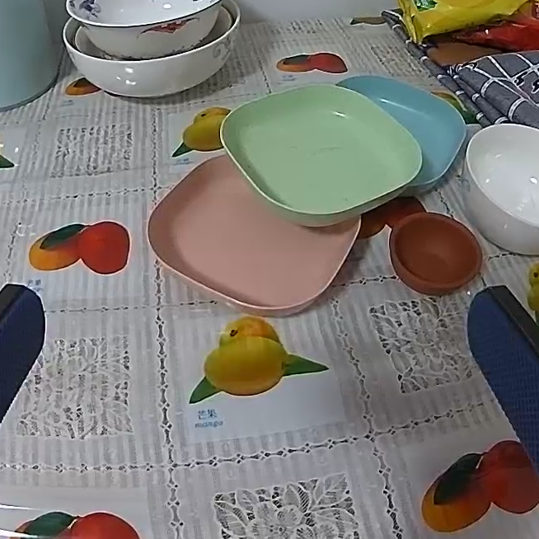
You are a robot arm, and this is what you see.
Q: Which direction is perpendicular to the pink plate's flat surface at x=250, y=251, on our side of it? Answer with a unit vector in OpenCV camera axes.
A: x=-0.01, y=-0.51, z=-0.86
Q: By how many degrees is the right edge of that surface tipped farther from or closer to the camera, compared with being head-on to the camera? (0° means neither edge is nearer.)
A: Closer by 3°
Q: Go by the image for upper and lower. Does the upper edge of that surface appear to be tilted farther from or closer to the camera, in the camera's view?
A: Farther
